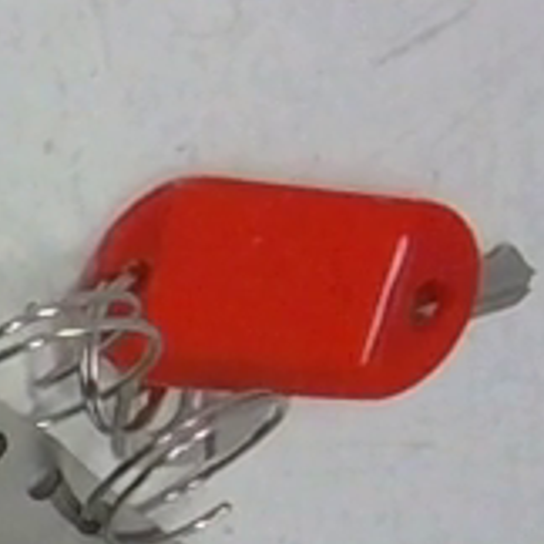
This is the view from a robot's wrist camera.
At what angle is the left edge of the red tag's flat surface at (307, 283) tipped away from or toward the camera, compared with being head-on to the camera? Toward the camera by 47 degrees.
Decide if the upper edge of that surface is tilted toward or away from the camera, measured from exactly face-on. Toward the camera.
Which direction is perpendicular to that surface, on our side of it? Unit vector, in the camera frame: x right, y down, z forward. (0.71, 0.18, -0.69)
